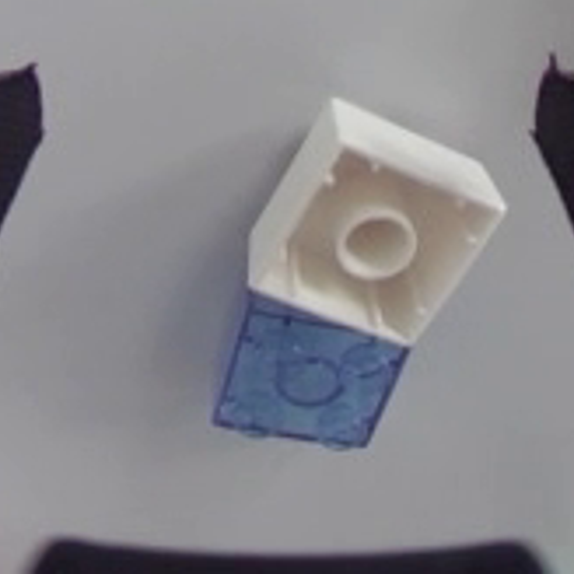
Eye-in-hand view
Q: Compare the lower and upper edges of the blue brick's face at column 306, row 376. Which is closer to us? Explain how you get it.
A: Normal (right, down, forward): (-0.02, 0.58, -0.81)
Result: Upper.
